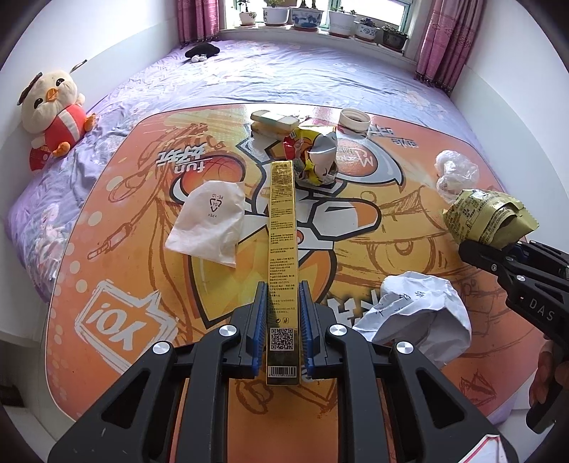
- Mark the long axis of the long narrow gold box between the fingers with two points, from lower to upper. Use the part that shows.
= <281, 385> and <282, 160>
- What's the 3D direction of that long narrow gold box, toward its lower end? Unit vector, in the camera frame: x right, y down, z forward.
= [0.00, 0.86, -0.52]
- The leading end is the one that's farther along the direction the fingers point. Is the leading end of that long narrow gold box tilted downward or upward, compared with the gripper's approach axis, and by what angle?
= Up by 44°
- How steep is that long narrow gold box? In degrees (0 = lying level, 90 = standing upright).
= 0°
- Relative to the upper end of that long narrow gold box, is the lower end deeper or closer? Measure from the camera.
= Closer
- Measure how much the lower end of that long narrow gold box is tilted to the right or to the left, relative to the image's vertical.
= 0°
